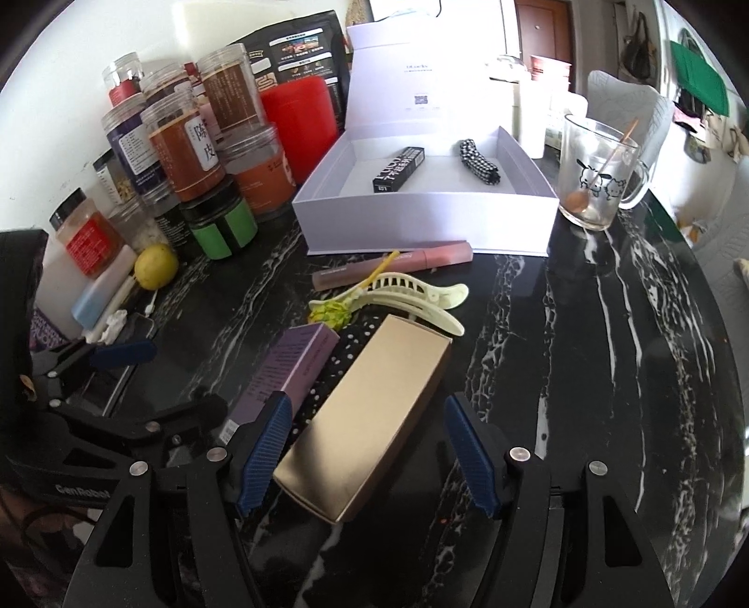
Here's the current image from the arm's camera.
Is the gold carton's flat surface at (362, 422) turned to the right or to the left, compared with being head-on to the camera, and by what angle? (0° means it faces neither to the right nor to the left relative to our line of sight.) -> To the left by 10 deg
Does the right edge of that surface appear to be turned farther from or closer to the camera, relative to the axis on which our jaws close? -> Closer to the camera
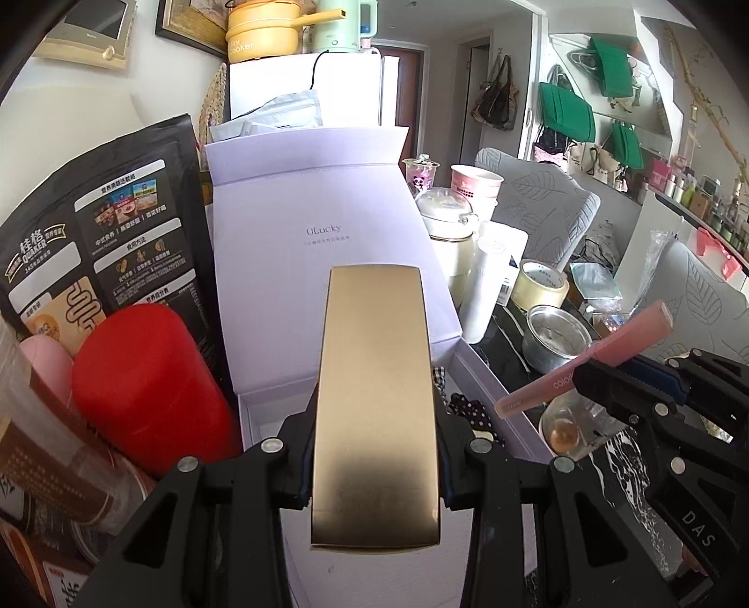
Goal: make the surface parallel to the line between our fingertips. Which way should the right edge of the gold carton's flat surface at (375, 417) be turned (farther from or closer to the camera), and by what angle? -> 0 deg
